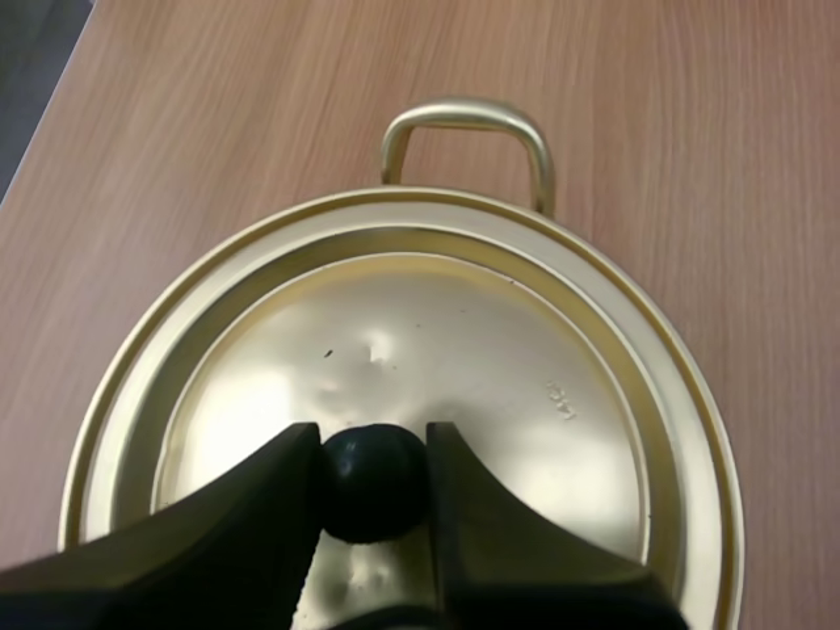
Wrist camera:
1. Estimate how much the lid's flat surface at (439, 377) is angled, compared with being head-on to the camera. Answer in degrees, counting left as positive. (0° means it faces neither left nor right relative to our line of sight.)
5
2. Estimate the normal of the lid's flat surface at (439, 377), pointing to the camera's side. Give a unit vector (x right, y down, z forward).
x=-0.13, y=-0.25, z=-0.96
